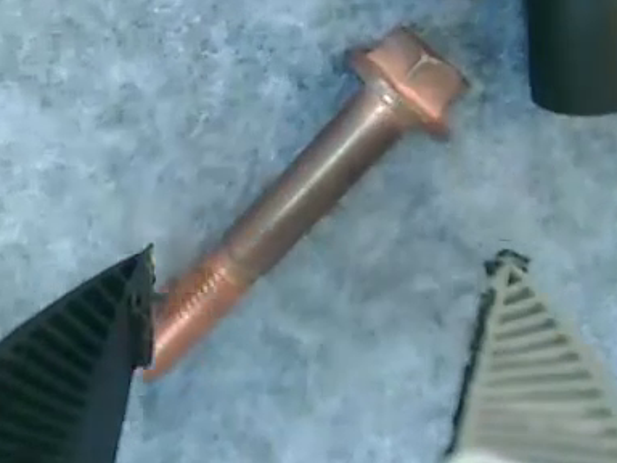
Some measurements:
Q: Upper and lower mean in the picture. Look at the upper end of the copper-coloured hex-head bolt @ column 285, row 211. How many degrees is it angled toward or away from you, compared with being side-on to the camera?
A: 23 degrees toward
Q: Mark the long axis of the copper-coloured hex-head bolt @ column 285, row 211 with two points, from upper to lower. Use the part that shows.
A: column 437, row 53 and column 136, row 368
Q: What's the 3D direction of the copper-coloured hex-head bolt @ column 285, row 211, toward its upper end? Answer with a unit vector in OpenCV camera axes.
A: x=0.66, y=-0.67, z=-0.35
